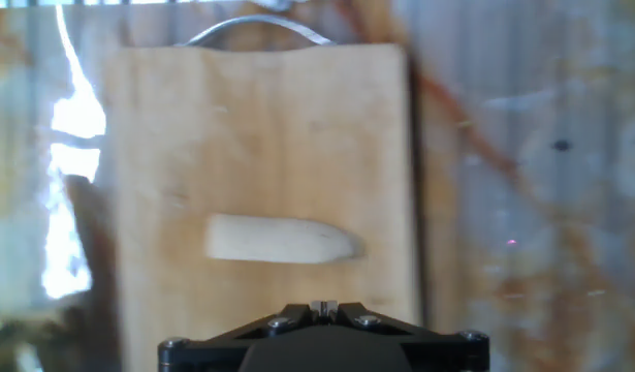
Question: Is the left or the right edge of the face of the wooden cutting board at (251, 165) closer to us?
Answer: the right edge

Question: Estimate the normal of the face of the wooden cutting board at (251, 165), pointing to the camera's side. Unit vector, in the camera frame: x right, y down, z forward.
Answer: x=-0.07, y=0.03, z=-1.00

